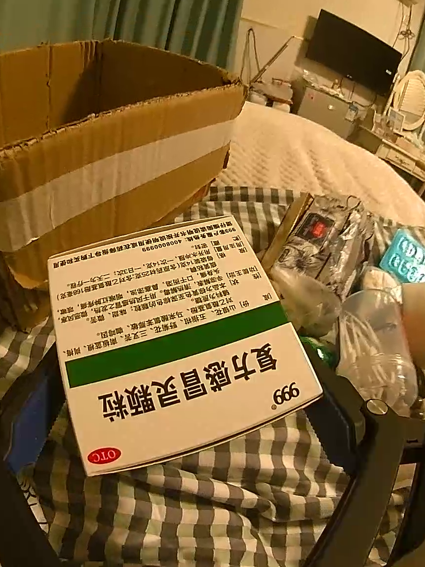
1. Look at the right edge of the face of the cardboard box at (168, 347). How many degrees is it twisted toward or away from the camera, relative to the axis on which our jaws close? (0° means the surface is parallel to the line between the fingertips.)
away from the camera by 2 degrees
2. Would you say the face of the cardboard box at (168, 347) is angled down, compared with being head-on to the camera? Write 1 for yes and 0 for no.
0
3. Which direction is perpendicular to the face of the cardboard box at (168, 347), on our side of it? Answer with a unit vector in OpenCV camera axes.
x=0.13, y=-0.50, z=-0.85
